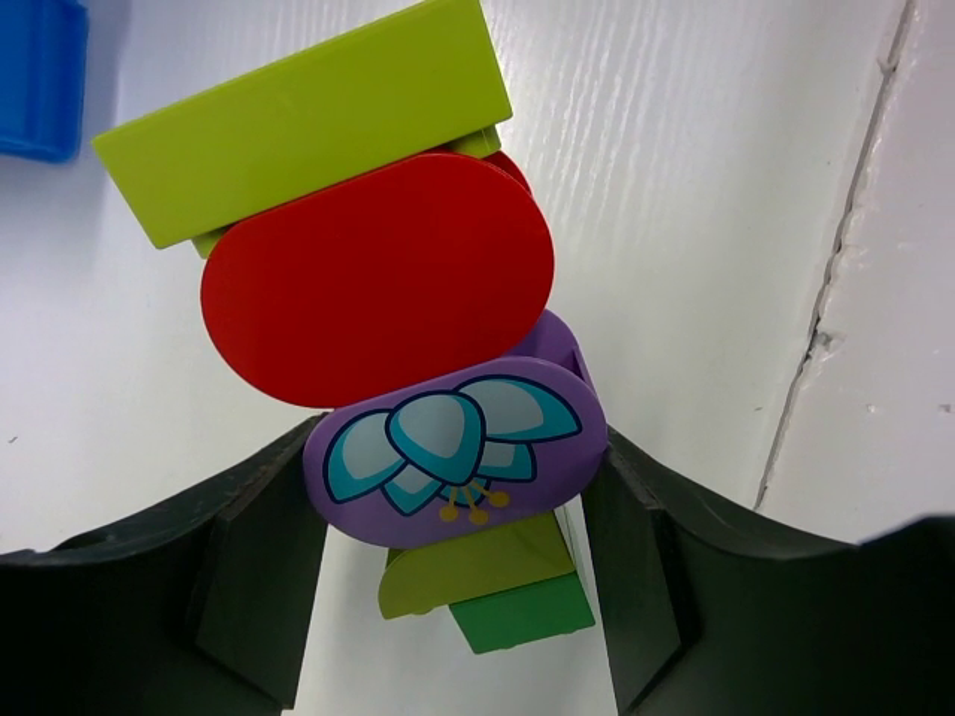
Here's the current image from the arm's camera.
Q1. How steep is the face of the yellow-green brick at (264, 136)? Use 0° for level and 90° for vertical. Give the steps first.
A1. Normal (right, down, forward): (0.04, 0.47, -0.88)
Up: (-0.03, 0.17, -0.99)
Result: 19 degrees.

